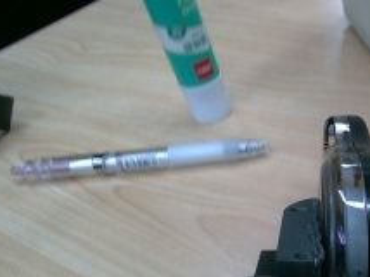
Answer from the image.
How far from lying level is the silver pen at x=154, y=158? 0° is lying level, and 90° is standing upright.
0 degrees.
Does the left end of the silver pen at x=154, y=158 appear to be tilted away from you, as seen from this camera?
Yes.
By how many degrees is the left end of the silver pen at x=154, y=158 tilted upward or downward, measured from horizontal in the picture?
6 degrees downward.
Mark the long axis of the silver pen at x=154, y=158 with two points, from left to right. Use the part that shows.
x=11, y=173 and x=267, y=147
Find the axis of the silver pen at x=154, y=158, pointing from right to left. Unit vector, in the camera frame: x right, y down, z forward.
(-0.91, 0.13, 0.40)
